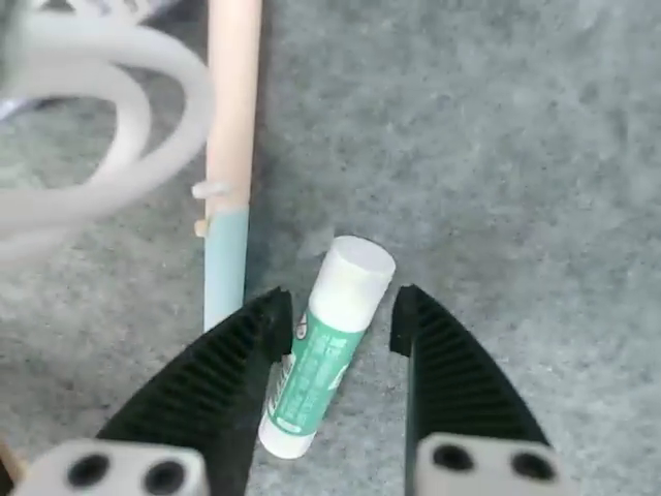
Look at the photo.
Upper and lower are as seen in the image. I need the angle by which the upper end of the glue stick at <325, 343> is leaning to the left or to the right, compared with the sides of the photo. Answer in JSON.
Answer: {"direction": "right", "degrees": 23}
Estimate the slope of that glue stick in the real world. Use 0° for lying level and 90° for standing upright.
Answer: 2 degrees
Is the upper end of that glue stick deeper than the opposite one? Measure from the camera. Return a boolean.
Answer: false
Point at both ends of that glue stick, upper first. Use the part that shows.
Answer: <370, 241> and <276, 456>
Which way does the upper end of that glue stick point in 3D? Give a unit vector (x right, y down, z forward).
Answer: x=0.34, y=-0.85, z=-0.41
